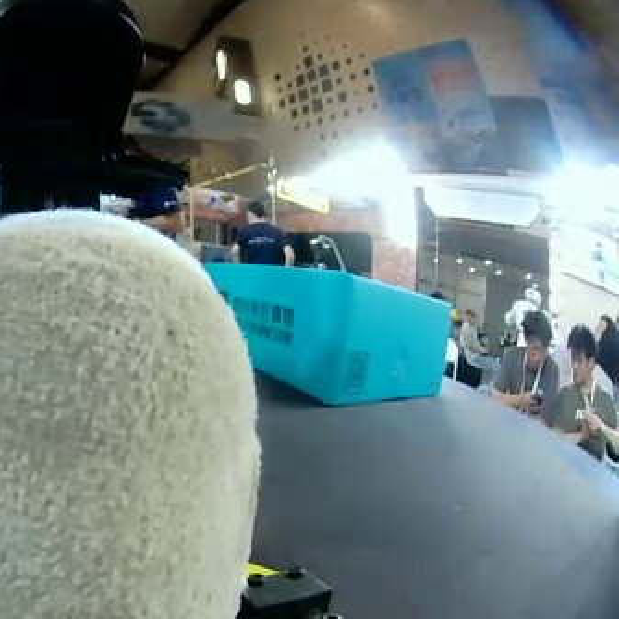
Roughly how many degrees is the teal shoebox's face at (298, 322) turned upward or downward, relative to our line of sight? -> up by 5 degrees
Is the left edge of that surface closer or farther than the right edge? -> farther
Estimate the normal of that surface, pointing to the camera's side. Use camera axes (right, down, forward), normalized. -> [-0.69, -0.08, -0.72]
